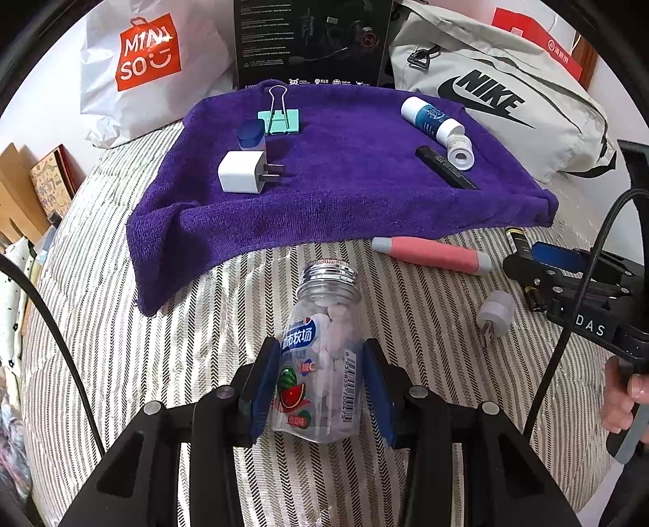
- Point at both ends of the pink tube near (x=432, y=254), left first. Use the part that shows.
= (x=372, y=242) and (x=491, y=267)
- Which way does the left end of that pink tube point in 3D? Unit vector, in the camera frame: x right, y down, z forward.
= [-0.99, -0.16, 0.05]
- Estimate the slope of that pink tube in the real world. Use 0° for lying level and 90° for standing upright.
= 1°
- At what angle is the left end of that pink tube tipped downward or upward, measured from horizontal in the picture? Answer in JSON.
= {"direction": "up", "degrees": 12}
